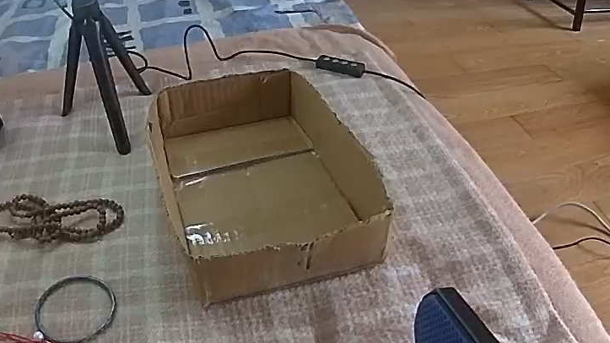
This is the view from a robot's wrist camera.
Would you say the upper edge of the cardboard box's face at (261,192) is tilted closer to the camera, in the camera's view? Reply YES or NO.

NO

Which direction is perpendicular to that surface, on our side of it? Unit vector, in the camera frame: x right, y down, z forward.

[-0.01, -0.79, -0.62]

